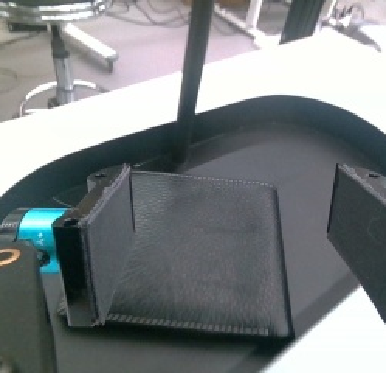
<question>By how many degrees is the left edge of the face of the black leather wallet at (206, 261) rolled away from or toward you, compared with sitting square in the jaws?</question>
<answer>6 degrees toward.</answer>
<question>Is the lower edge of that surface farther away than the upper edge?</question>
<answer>No.</answer>
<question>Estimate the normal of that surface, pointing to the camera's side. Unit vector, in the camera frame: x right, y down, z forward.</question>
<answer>x=0.08, y=-0.68, z=-0.73</answer>
